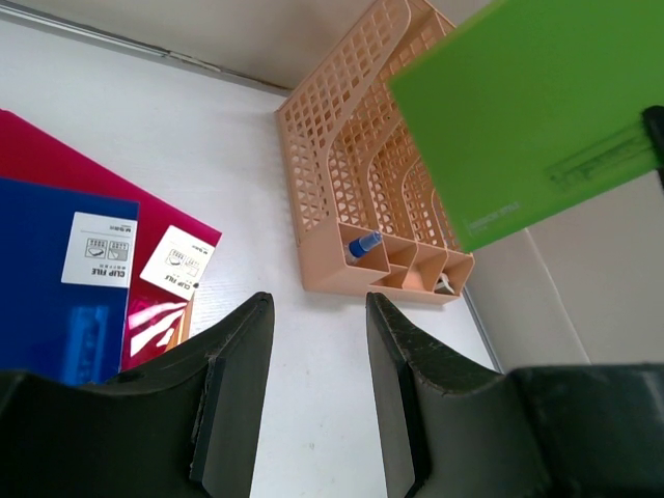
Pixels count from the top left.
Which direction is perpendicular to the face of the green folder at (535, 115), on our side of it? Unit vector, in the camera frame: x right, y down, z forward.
x=-0.47, y=0.00, z=-0.88

